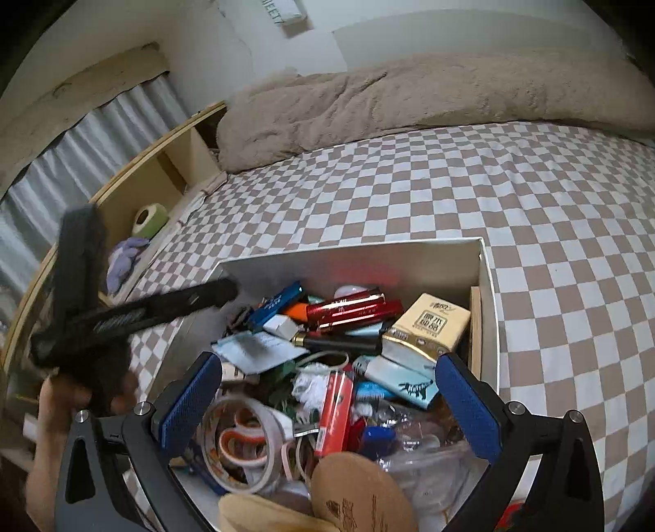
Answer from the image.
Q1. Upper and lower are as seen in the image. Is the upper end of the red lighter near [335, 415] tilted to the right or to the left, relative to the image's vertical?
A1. To the right

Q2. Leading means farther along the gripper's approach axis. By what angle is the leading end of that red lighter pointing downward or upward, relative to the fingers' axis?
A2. 36 degrees upward

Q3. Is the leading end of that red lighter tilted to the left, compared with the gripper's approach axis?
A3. Nope

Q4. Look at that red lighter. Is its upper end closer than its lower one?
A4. Nope

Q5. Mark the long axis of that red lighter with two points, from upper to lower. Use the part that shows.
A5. [342, 372] and [328, 459]

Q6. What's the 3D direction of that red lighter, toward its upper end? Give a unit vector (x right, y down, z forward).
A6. [0.16, -0.73, 0.66]

